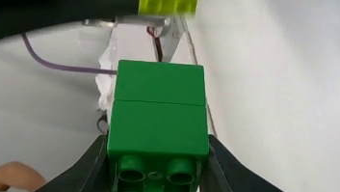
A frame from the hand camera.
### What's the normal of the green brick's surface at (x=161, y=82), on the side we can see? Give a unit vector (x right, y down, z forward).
x=0.05, y=-0.63, z=-0.78

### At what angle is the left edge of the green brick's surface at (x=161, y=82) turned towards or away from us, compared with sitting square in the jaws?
towards by 2°

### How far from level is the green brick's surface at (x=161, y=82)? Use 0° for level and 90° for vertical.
77°

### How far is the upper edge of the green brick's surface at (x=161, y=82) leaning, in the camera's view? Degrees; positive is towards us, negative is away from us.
-41

